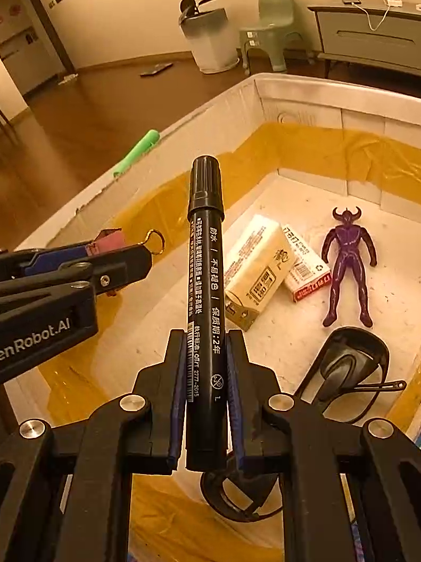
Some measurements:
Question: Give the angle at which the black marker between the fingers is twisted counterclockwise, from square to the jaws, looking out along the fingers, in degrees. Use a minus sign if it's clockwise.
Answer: 0

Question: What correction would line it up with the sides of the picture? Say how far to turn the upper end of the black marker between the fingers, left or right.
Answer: 0°

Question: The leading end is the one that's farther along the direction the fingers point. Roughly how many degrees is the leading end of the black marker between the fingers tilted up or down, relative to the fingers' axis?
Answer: Up by 47°

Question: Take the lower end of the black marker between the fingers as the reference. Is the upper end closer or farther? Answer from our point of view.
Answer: Farther

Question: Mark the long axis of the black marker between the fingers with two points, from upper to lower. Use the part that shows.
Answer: (x=206, y=155) and (x=206, y=472)

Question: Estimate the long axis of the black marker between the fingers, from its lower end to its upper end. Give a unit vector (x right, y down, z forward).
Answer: (-0.01, -0.91, 0.41)

